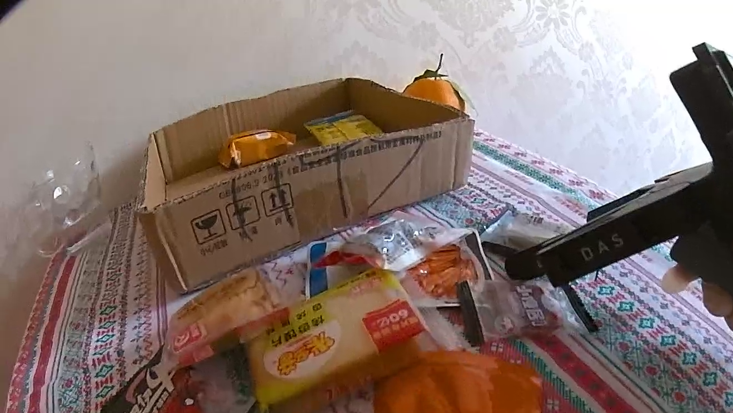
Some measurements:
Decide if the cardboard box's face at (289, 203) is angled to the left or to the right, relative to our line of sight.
To the right.
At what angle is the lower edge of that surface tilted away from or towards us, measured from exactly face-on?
23° away from us.
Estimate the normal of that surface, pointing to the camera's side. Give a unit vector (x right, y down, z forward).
(0.46, 0.40, -0.80)
